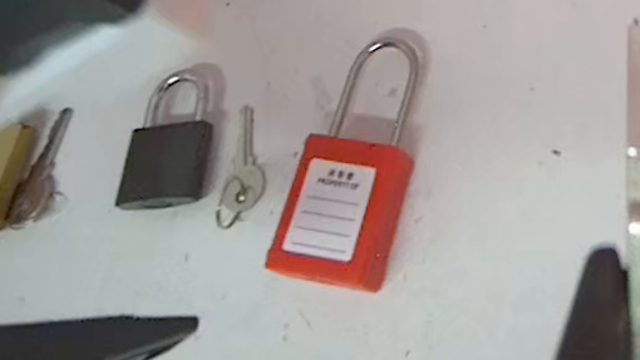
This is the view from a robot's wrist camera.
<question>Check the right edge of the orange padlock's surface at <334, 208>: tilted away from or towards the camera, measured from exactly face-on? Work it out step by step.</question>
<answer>Normal (right, down, forward): x=-0.40, y=-0.24, z=-0.88
Result: towards the camera</answer>
